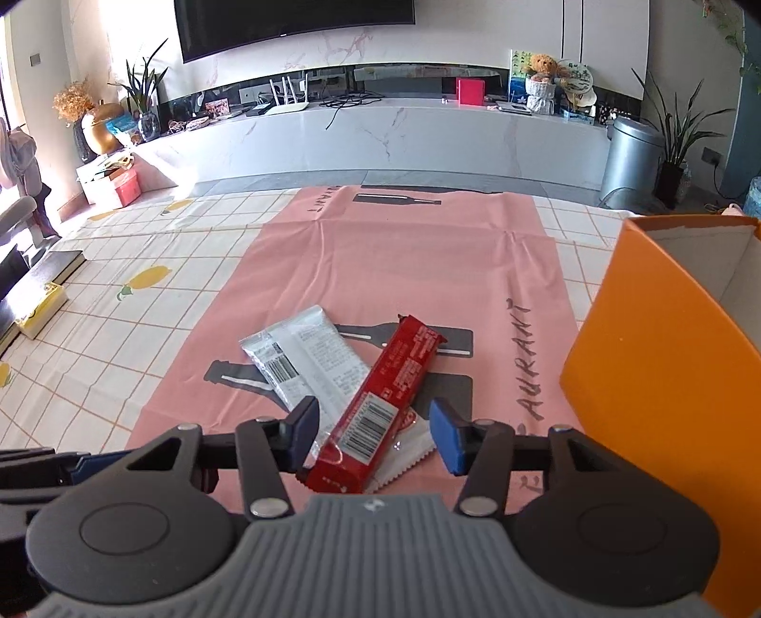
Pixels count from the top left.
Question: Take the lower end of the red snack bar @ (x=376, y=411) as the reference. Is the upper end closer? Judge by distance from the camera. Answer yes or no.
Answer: No.

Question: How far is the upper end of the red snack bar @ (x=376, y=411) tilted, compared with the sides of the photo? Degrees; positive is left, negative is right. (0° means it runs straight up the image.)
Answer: -29

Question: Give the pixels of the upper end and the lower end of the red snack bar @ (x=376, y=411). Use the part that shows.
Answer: (x=423, y=323) and (x=327, y=498)

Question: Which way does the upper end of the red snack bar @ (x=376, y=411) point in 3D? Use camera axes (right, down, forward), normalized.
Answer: [0.42, -0.64, 0.64]

